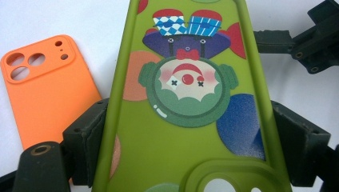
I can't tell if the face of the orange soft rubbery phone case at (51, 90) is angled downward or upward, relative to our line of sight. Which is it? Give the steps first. Normal (right, down, forward): [0.10, -0.38, -0.92]
Result: Upward
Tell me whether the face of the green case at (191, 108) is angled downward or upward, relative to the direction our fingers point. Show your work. Normal (right, down, forward): [0.02, -0.41, -0.91]
Fingers: [0.00, -0.30, 0.95]
Result: Upward
